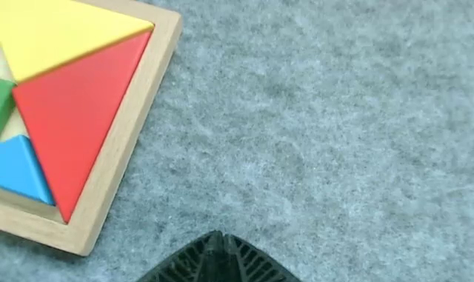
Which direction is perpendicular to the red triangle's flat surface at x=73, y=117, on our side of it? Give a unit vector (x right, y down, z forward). (0.03, -0.33, -0.94)
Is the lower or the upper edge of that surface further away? The upper edge
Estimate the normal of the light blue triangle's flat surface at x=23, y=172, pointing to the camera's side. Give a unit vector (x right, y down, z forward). (0.00, -0.33, -0.95)
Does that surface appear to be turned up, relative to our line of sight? Yes
